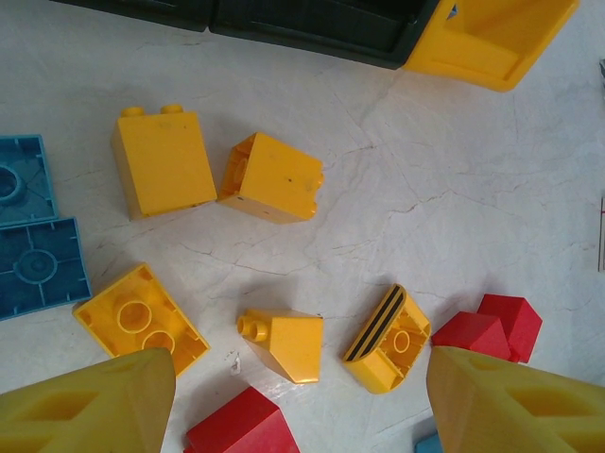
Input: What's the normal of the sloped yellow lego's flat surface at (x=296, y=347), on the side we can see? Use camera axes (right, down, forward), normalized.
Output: [0.50, -0.05, -0.86]
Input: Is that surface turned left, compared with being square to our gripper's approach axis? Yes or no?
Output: No
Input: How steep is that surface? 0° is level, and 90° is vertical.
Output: 2°
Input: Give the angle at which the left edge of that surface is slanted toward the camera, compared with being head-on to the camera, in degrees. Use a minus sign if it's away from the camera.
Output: 30
